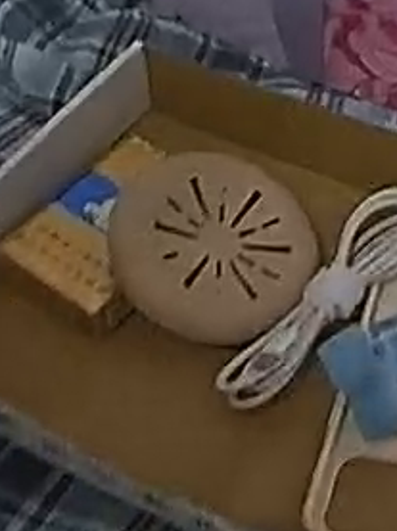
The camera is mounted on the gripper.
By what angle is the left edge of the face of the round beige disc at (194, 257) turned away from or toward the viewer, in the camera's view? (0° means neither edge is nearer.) 20 degrees toward the viewer
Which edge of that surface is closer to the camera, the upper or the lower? the lower edge
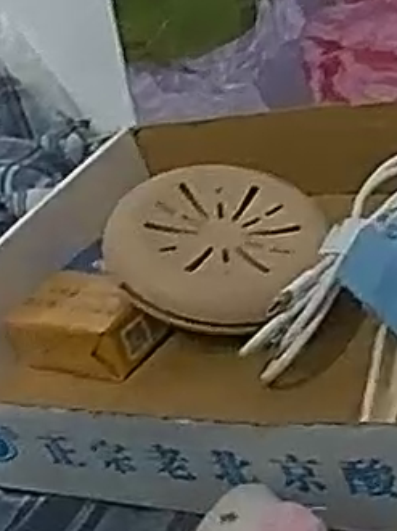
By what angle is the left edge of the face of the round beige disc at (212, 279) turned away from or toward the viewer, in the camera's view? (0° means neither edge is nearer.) 5 degrees toward the viewer
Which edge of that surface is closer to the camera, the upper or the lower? the lower edge
